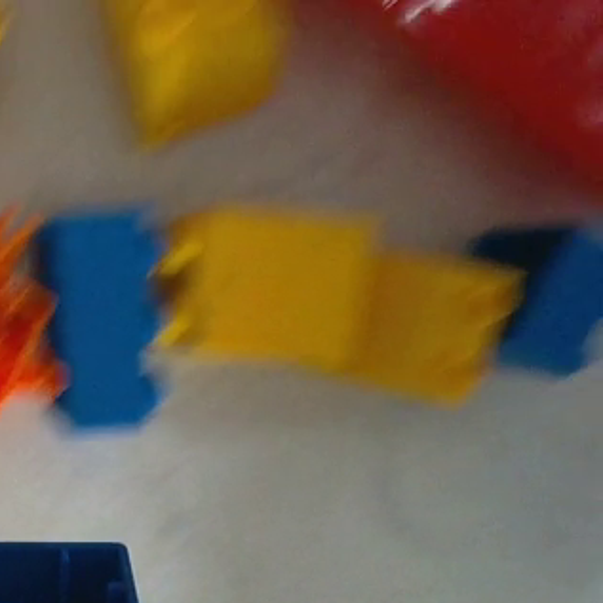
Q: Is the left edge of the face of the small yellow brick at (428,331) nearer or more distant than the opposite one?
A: Nearer
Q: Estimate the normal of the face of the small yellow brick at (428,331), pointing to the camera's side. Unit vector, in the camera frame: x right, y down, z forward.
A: [0.38, 0.08, -0.92]
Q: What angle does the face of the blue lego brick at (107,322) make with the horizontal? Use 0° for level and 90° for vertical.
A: 3 degrees
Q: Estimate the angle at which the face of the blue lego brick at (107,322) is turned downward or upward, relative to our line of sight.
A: Down by 3 degrees
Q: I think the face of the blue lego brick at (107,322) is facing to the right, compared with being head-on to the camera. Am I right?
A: Yes
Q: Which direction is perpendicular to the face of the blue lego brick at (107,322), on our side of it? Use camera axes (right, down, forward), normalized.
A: [0.42, 0.04, -0.91]
